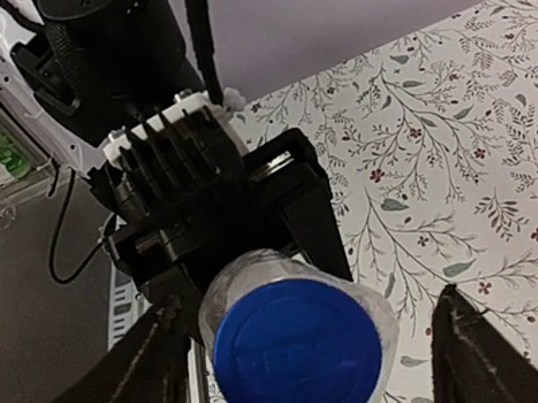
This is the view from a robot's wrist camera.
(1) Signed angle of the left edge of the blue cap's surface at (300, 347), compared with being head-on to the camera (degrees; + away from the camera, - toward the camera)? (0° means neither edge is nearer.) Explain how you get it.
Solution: Normal (right, down, forward): (-0.12, -0.07, -0.99)
Result: 3
